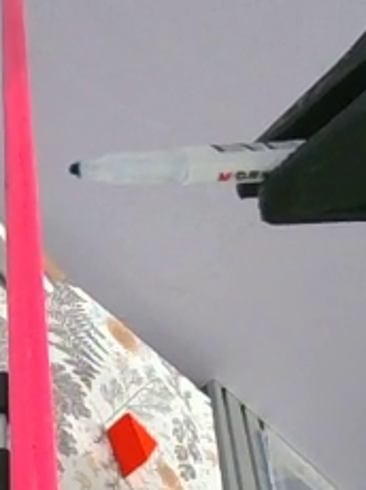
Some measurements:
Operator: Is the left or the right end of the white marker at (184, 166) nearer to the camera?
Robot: left
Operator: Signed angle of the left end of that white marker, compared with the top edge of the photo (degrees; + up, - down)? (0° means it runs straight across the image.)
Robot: -3
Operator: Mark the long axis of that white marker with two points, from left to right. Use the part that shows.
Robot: (71, 172) and (300, 160)
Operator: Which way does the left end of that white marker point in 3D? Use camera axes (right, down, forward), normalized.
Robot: [-0.96, 0.04, -0.26]
